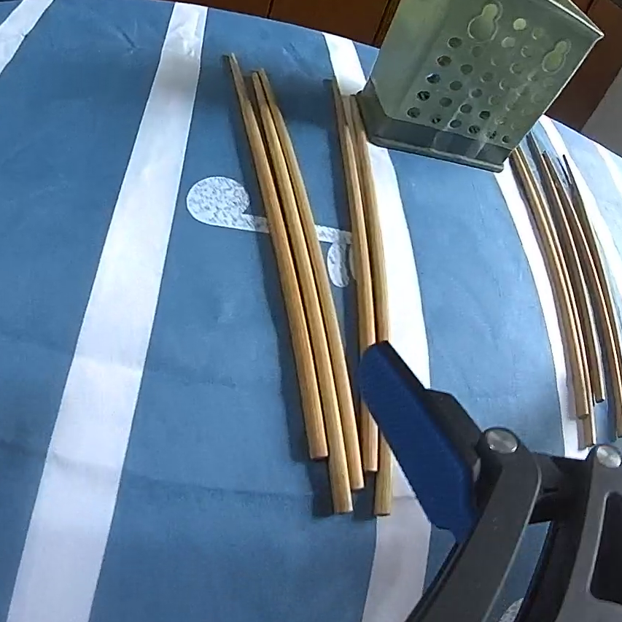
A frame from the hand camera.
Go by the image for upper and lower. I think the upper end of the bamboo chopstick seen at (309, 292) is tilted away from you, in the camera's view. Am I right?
yes
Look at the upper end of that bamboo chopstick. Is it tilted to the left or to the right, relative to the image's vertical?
left
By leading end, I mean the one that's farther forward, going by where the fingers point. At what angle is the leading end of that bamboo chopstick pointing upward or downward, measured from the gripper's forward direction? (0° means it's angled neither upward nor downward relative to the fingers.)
38° up
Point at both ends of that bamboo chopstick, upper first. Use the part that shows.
(253, 74) and (344, 512)
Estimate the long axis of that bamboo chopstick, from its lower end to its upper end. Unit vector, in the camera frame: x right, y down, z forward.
[-0.19, -0.90, 0.40]
